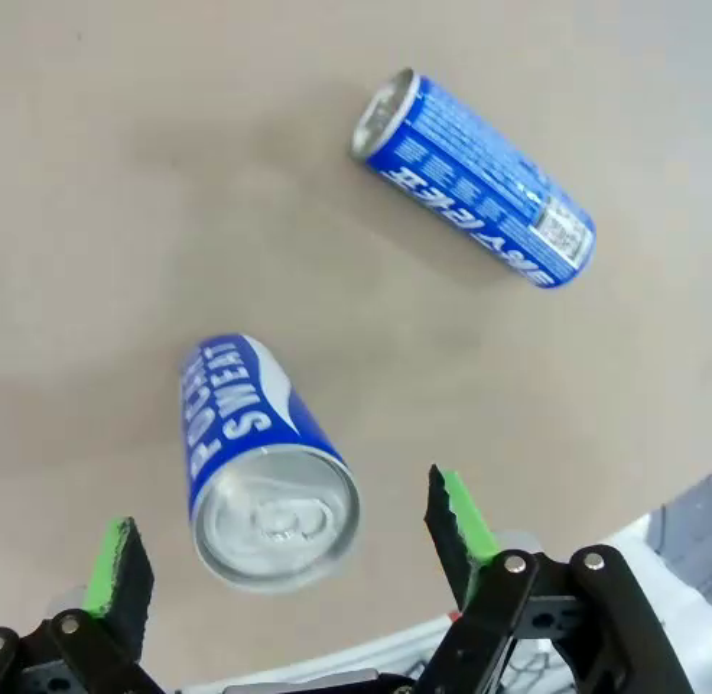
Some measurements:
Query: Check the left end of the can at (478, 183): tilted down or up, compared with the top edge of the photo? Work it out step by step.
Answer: Ends: left (370, 102); right (579, 272)
Result: up
